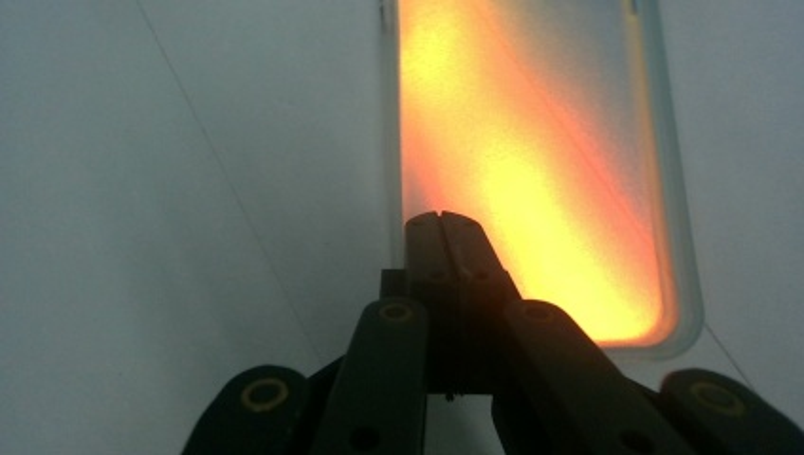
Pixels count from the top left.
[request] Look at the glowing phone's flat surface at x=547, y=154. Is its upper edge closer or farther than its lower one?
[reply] farther
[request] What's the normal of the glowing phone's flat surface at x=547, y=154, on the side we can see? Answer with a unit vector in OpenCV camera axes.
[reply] (-0.12, -0.14, -0.98)
